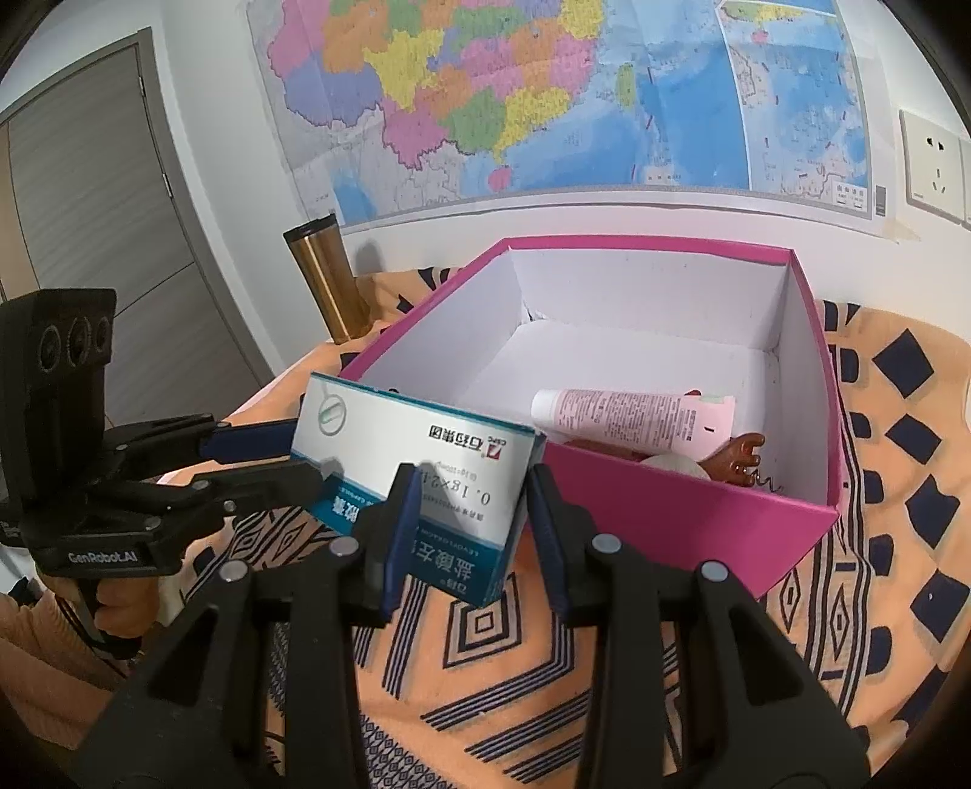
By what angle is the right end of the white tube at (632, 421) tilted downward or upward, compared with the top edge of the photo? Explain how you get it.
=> Ends: right (731, 433); left (531, 408)
Result: 7 degrees down
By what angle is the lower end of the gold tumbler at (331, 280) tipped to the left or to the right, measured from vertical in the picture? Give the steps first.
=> Ends: lower (356, 339); upper (307, 221)
Result: 23 degrees right
